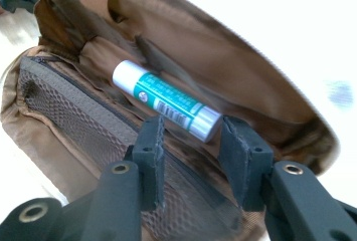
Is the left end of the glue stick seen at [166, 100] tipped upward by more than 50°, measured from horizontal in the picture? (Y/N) N
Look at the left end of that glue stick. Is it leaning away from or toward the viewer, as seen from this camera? Away
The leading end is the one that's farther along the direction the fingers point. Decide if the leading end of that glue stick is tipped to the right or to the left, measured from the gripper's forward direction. Left
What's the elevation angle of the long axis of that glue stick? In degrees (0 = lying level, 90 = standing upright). 6°
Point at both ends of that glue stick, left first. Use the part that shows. [115, 68] and [214, 132]
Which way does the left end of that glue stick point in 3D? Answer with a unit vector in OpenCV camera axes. x=-0.74, y=-0.51, z=0.43
